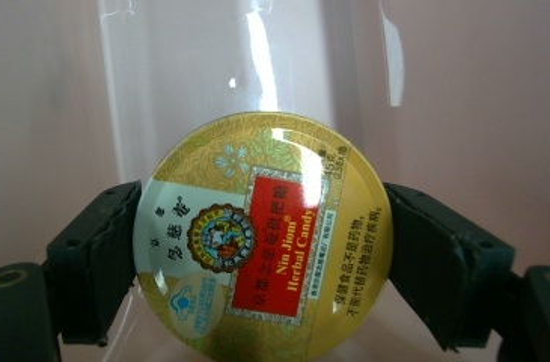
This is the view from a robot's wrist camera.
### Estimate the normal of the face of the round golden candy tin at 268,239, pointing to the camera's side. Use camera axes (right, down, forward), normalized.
x=0.14, y=0.11, z=-0.98

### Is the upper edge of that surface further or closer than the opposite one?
closer

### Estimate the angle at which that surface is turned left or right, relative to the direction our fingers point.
0°

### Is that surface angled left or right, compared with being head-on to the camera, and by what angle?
right by 7°

